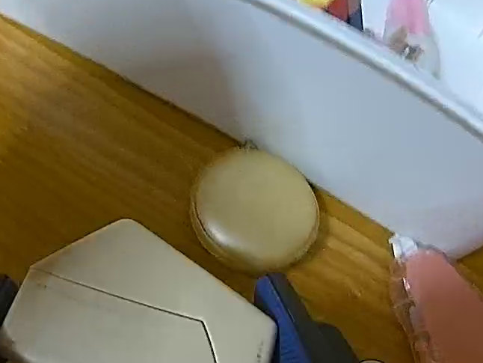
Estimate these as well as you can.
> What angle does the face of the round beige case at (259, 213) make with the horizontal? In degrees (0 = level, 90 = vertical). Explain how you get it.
Normal (right, down, forward): [0.23, -0.51, -0.83]
Up: [0.23, -0.51, -0.83]
Result: 1°.
